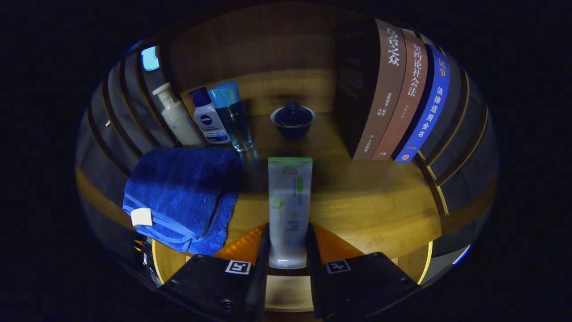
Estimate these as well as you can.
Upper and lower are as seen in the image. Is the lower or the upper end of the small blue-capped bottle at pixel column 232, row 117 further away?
lower

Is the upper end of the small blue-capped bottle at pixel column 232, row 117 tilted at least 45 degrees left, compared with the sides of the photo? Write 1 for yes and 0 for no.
0

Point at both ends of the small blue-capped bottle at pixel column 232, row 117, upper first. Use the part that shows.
column 221, row 83 and column 246, row 151

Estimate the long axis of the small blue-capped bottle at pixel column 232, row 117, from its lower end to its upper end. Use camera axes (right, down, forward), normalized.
[-0.07, -0.62, -0.78]

